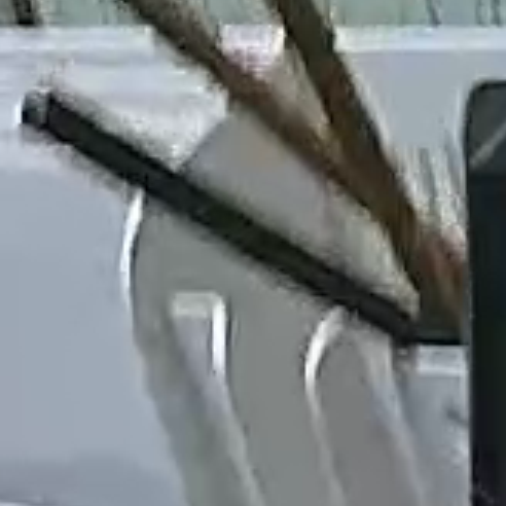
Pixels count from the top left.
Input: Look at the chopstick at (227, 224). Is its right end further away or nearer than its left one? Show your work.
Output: Ends: right (432, 346); left (23, 100)
Axis, left to right (right, down, forward): (0.75, 0.44, 0.49)
Result: further away
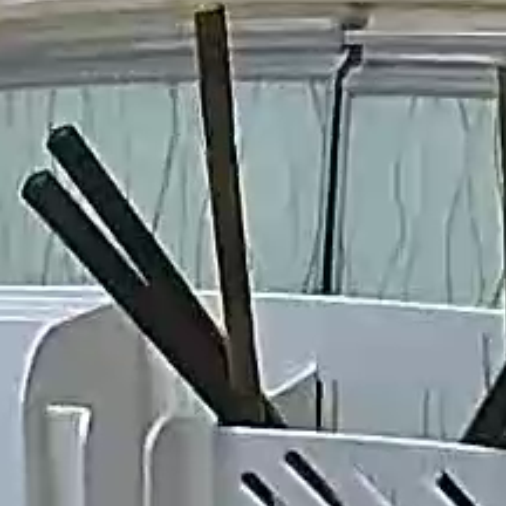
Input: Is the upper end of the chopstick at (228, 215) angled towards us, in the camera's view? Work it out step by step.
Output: Ends: upper (209, 7); lower (250, 425)
Axis, lower to upper (right, down, forward): (-0.10, -0.90, -0.42)
Result: yes
